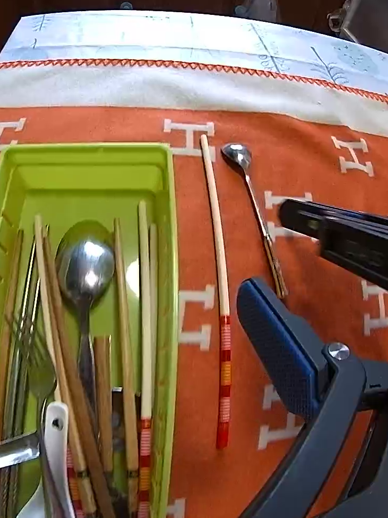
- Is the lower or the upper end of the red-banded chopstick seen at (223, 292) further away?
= The upper end
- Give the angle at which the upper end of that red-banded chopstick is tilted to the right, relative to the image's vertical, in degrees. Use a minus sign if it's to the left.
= -4
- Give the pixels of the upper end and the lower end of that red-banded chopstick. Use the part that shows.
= (203, 134) and (222, 448)
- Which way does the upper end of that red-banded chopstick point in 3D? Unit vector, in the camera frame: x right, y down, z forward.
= [-0.07, -0.95, 0.31]
